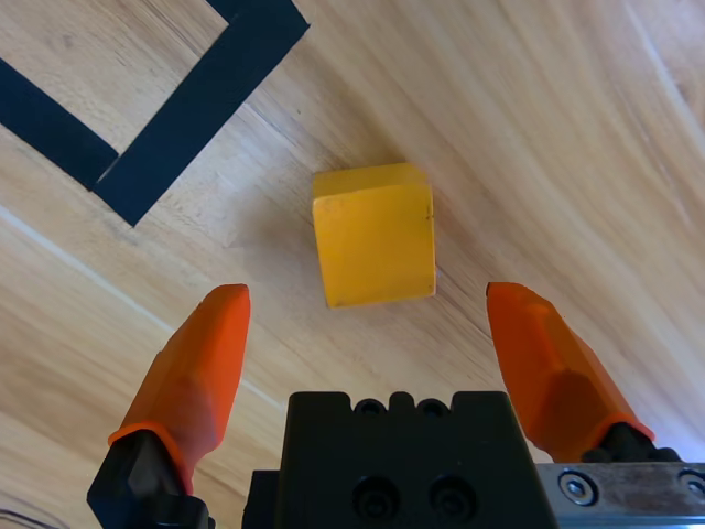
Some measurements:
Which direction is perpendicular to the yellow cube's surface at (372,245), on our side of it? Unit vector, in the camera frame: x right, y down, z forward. (0.05, 0.39, -0.92)
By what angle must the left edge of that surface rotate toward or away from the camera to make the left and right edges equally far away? turn it 6° away from the camera
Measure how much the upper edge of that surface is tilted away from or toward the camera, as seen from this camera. 21° toward the camera
